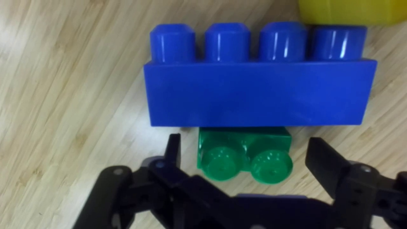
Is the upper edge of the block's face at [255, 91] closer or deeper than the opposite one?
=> Closer
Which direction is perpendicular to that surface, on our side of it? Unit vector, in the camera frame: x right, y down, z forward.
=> [0.00, 0.38, -0.93]
